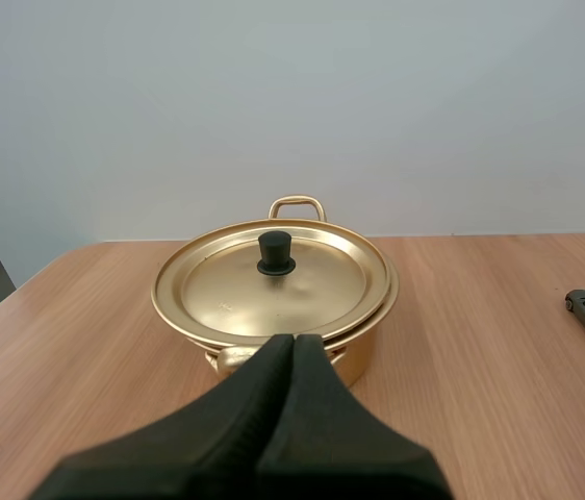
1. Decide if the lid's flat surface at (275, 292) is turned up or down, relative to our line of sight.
Up
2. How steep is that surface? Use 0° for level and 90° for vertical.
2°
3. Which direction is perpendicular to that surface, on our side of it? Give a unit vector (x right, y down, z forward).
(-0.05, -0.88, -0.47)
